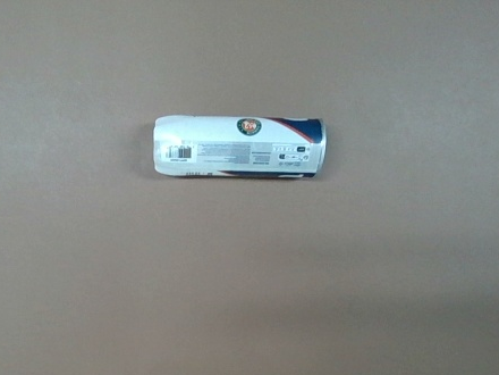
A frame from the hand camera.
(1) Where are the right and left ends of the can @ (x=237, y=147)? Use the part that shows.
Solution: (x=325, y=148) and (x=153, y=146)
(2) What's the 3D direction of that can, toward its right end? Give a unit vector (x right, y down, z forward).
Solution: x=0.99, y=0.03, z=0.12
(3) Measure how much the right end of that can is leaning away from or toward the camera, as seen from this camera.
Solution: away from the camera by 5°
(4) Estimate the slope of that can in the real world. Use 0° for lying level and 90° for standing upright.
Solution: 1°
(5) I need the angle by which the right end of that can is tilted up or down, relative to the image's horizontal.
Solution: down by 1°
